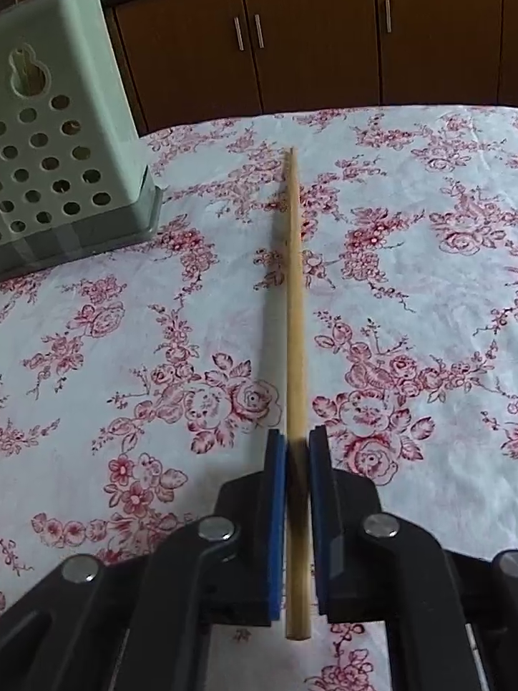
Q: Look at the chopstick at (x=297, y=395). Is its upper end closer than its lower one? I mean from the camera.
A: No.
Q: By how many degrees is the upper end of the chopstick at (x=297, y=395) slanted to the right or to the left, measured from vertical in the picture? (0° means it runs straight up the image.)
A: Left by 1°.
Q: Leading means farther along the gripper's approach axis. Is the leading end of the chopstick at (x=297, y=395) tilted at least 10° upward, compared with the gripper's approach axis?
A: Yes.
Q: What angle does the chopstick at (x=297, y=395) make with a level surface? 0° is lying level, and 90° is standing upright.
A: 2°.
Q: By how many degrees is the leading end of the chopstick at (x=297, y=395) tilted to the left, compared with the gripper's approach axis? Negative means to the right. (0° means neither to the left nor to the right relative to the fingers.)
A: 1
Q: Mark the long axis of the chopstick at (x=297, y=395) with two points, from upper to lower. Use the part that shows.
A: (x=293, y=148) and (x=301, y=639)
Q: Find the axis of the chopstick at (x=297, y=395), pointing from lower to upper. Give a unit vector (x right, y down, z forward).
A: (0.04, -0.75, 0.66)
